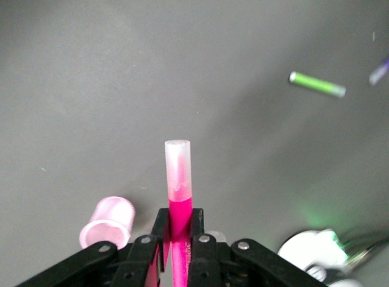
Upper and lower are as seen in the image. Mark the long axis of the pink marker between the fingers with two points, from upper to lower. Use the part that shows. x=178, y=140 and x=181, y=286
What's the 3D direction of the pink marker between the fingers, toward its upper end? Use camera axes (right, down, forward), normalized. x=-0.02, y=-0.99, z=-0.12
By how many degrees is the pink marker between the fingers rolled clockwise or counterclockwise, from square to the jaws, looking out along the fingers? 0 deg
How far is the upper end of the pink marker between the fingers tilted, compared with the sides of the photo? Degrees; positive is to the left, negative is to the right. 1
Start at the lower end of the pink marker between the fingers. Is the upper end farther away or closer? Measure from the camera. closer
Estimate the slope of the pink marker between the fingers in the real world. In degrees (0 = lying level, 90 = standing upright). 11 deg
